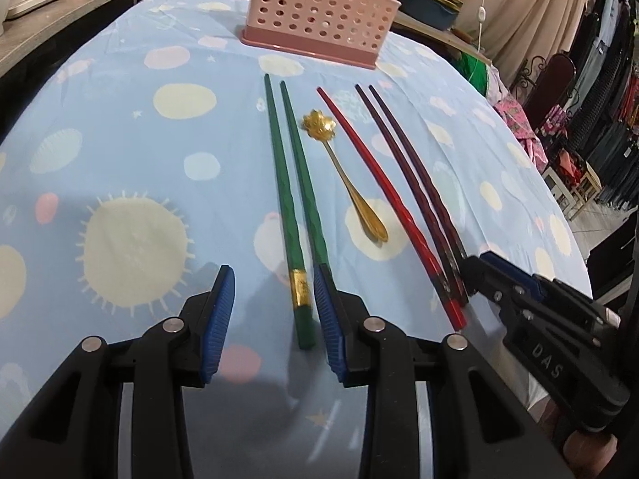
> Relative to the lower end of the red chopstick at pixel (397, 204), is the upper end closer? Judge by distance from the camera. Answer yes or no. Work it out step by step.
Ends: upper (318, 87); lower (460, 329)
Axis, lower to upper (right, down, forward): (-0.36, -0.85, 0.37)
Result: No.
